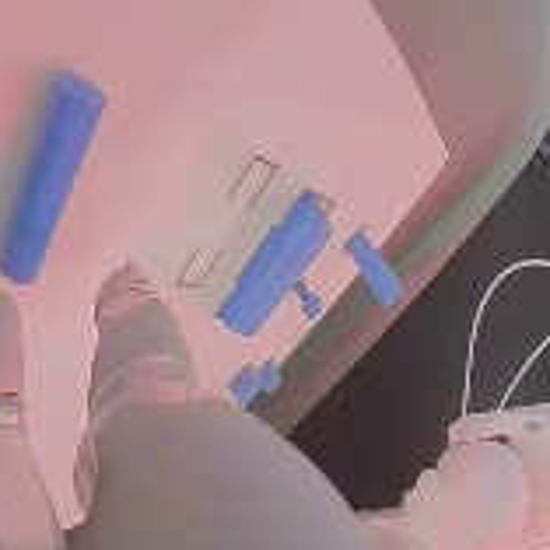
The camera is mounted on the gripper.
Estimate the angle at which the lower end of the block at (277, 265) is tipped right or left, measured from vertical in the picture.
left by 38 degrees
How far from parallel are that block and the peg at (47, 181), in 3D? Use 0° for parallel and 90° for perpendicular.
5 degrees
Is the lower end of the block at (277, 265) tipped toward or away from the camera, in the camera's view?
away
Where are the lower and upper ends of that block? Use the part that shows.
(228, 325) and (325, 202)
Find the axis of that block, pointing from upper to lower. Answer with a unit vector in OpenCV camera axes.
(-0.65, 0.65, 0.38)
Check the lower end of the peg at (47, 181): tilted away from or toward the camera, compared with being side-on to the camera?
away
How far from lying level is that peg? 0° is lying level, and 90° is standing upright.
0 degrees
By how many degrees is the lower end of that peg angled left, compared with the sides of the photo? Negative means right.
20
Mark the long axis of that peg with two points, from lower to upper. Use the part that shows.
(11, 281) and (85, 81)
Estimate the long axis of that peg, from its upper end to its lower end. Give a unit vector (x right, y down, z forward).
(-0.62, 0.71, 0.32)
